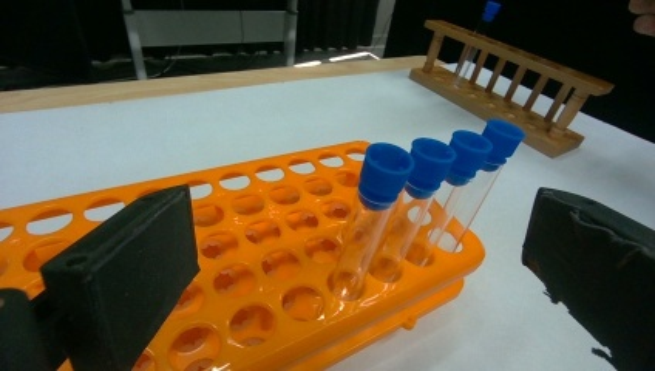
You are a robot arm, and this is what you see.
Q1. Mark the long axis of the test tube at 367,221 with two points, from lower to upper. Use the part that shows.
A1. 342,300 and 392,144

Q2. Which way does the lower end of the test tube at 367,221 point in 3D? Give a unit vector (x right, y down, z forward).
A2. [-0.14, 0.75, 0.65]

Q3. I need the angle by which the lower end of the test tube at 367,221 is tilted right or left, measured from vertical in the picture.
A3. 18° left

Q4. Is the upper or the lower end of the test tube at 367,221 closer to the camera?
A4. the upper end

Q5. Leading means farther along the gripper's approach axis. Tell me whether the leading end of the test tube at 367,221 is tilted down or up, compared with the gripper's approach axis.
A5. down

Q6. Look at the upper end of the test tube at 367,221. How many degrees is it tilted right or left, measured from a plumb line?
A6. 1° right

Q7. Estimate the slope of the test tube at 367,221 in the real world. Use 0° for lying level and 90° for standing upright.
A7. 88°

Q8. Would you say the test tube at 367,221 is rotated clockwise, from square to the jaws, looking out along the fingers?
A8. yep

